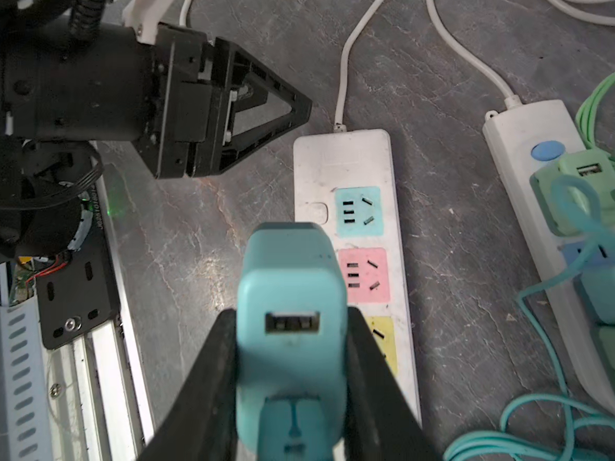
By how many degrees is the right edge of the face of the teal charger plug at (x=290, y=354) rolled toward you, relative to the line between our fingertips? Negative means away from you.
0
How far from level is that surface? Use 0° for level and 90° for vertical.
18 deg
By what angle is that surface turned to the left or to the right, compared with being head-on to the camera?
0 deg
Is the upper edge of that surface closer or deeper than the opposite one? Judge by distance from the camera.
Closer
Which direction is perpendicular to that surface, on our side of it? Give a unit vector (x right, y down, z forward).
(0.05, 0.13, -0.99)
